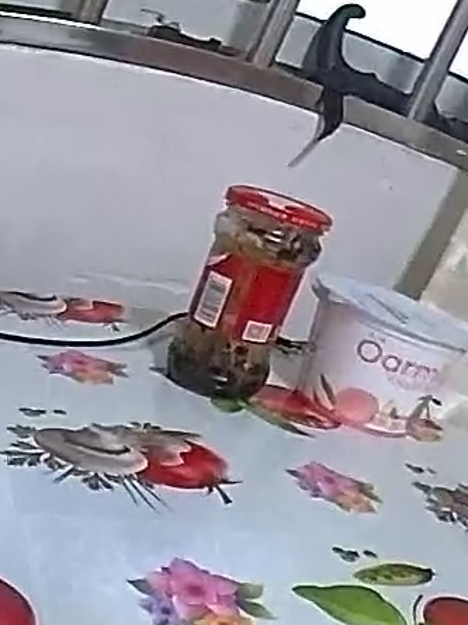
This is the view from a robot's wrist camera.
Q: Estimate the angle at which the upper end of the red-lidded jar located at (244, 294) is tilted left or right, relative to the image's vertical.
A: 20 deg right
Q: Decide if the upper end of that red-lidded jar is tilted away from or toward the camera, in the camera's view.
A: Toward
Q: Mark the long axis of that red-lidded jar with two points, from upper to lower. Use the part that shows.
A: (282, 195) and (207, 395)
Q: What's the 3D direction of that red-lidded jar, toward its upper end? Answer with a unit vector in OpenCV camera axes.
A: [0.31, -0.92, -0.26]
